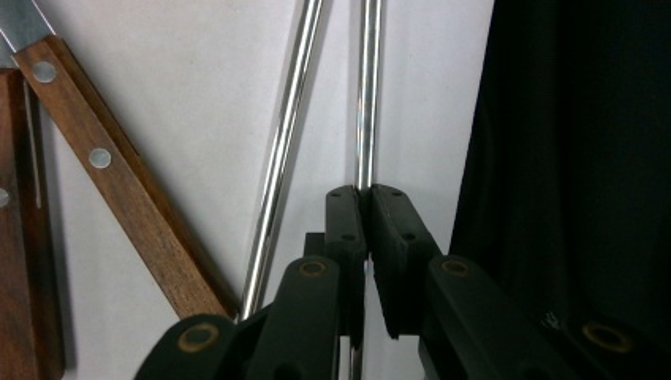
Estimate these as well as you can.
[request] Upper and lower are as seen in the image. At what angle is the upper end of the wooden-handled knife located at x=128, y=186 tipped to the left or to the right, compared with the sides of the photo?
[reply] 33° left
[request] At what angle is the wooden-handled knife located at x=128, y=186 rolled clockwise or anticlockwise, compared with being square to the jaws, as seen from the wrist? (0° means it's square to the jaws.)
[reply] 31° anticlockwise
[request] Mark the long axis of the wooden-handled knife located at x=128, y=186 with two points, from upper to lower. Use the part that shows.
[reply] x=4, y=0 and x=219, y=326
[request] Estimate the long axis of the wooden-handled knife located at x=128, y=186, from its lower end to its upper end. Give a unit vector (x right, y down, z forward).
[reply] [-0.50, -0.86, -0.10]
